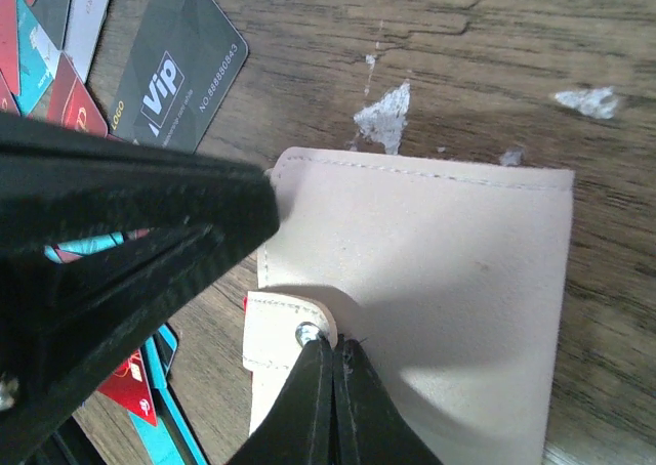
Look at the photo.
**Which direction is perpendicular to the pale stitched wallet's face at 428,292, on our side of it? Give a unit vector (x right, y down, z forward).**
[-0.51, 0.08, -0.86]

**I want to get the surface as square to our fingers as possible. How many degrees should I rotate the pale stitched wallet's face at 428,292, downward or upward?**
Turn it down by 22 degrees.

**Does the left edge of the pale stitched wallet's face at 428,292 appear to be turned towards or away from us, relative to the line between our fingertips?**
Away.

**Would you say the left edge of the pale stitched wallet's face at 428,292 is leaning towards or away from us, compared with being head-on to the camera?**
Away.

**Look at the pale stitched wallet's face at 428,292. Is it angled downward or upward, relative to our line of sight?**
Down.

